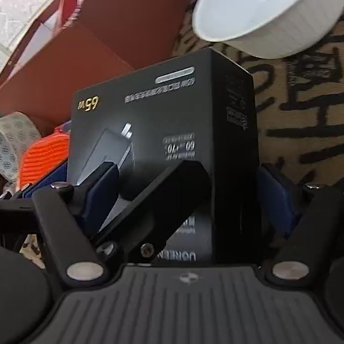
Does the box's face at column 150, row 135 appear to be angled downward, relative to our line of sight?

no

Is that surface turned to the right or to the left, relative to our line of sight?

left

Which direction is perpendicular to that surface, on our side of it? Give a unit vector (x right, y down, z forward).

x=-0.62, y=-0.08, z=-0.78

